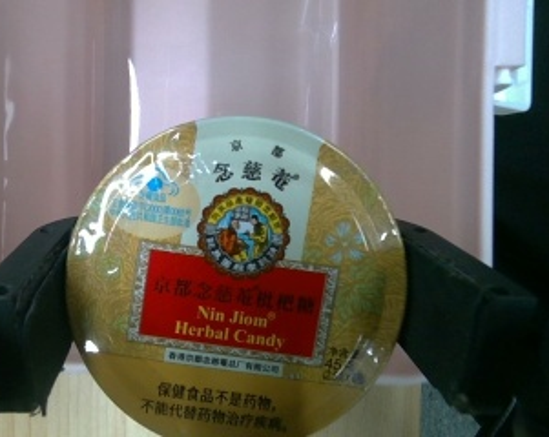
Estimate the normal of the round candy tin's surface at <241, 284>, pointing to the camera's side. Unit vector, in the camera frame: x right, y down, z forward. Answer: (0.21, 0.04, -0.98)
